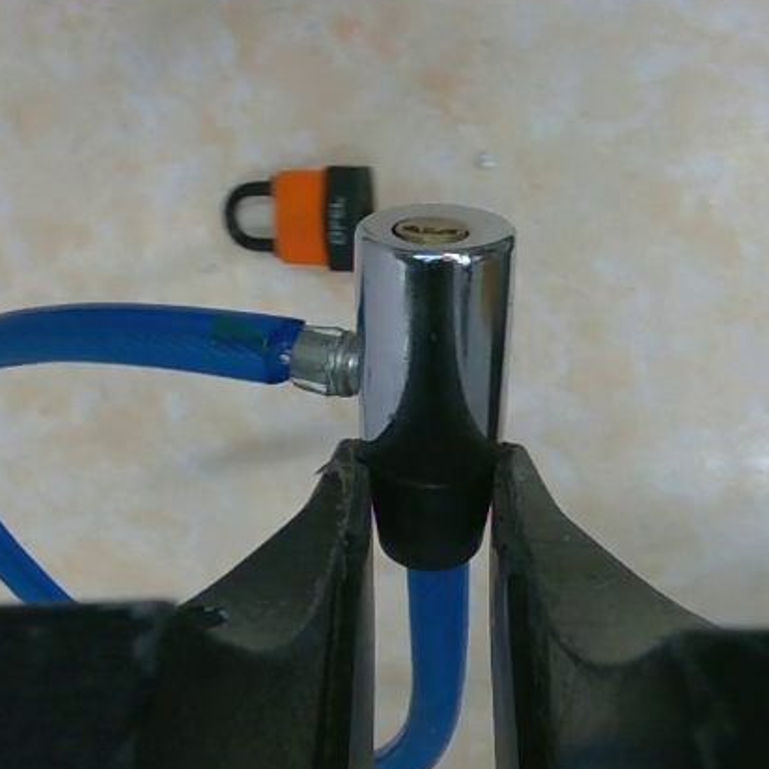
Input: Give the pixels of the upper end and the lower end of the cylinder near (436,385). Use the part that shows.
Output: (442,204) and (430,568)
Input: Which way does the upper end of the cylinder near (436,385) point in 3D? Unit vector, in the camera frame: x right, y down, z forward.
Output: (0.00, -0.91, -0.42)
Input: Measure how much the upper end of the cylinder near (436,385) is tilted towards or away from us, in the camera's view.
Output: Towards by 26°
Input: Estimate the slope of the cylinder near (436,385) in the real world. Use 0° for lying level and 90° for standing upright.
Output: 8°
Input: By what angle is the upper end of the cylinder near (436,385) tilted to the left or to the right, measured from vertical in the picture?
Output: Right by 2°
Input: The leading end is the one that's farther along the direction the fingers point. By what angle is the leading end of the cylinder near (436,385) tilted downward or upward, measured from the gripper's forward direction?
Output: Up by 64°
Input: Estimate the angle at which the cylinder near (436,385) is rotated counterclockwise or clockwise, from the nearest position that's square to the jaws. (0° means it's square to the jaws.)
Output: CW by 2°
